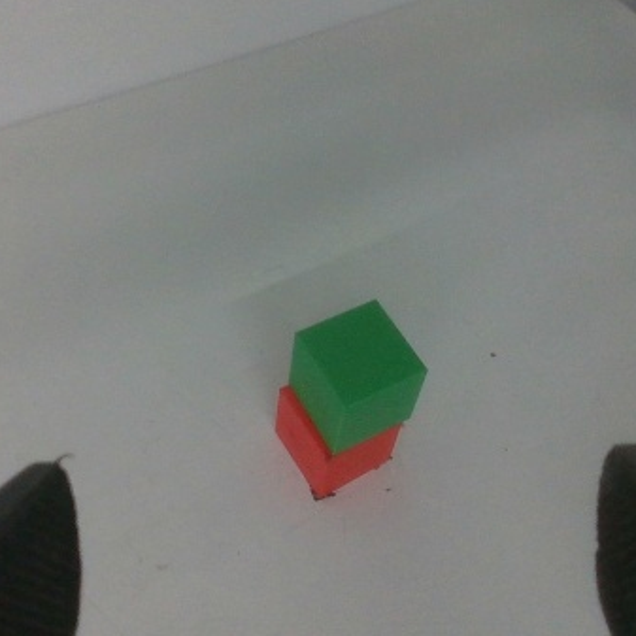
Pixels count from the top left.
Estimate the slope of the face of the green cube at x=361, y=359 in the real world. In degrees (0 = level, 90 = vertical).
2°
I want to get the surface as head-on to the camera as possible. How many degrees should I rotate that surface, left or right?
turn it 10° left
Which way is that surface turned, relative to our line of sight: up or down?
up
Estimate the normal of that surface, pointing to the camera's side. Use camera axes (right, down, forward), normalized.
(0.10, -0.56, -0.82)
